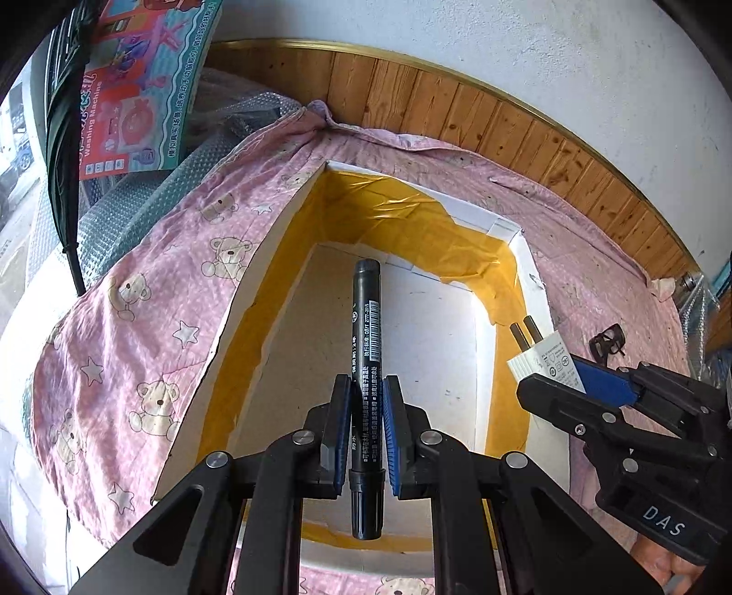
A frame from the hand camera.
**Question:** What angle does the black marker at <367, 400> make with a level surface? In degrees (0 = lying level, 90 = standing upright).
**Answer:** 17°

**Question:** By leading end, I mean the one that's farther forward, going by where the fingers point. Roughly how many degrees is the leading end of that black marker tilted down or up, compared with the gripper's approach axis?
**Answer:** 60° up

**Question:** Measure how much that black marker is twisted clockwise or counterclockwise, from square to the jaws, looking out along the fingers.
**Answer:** 1° clockwise

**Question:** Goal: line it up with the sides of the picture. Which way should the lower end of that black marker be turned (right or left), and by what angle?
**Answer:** Turn it 1° right

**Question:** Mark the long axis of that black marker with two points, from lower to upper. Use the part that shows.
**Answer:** <364, 539> and <369, 259>

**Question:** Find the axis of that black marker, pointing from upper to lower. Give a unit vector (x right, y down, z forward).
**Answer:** [-0.01, 0.95, -0.31]

